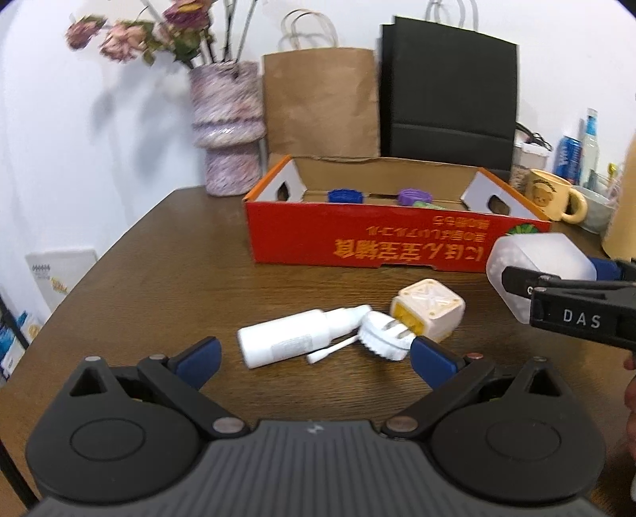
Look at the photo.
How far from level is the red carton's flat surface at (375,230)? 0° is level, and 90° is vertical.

88 degrees

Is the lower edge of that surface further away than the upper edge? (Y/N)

Y

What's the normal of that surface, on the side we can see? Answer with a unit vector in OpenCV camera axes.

x=-0.10, y=0.55, z=-0.83

